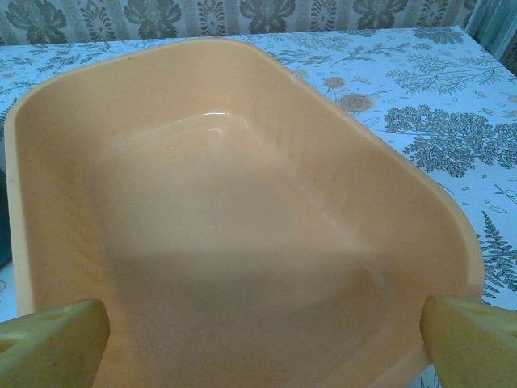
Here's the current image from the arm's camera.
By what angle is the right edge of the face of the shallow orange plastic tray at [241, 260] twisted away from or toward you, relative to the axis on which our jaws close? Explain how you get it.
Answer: Normal (right, down, forward): (-0.03, -0.64, -0.77)
Line between the fingertips: (1.00, -0.02, -0.01)
Result: 1° toward
